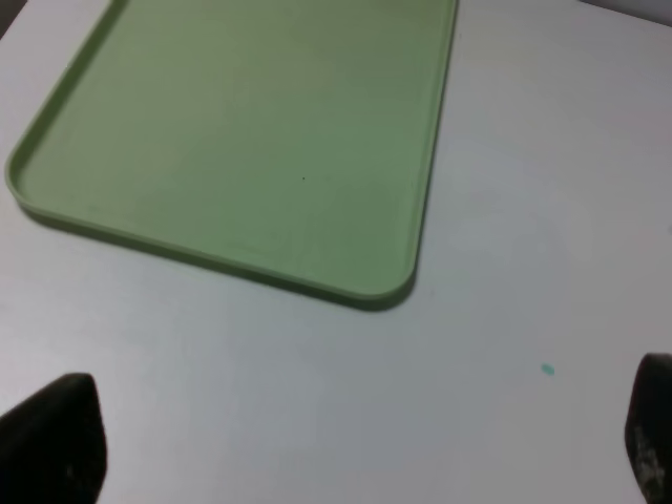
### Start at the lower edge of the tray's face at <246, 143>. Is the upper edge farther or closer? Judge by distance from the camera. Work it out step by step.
Normal (right, down, forward): (0.14, -0.52, -0.84)
Result: farther

